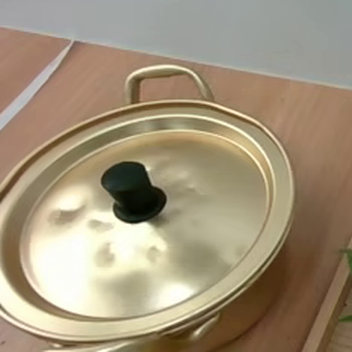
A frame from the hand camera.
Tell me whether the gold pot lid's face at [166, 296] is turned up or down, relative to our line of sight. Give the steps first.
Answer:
Normal (right, down, forward): [-0.36, -0.64, -0.68]
Result: up
